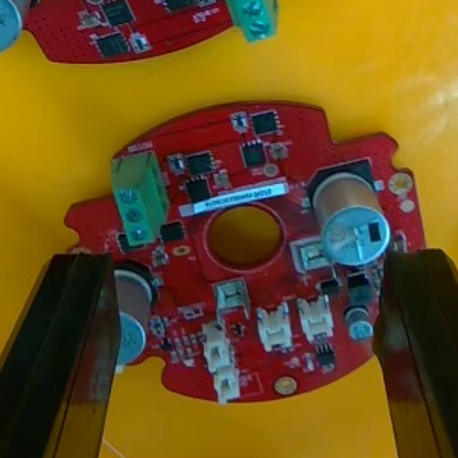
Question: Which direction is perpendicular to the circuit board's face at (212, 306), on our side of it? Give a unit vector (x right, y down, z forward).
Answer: x=0.02, y=0.58, z=-0.82

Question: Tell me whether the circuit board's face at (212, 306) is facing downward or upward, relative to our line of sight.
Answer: Down

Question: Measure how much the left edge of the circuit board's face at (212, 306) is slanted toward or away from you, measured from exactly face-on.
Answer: 0 deg

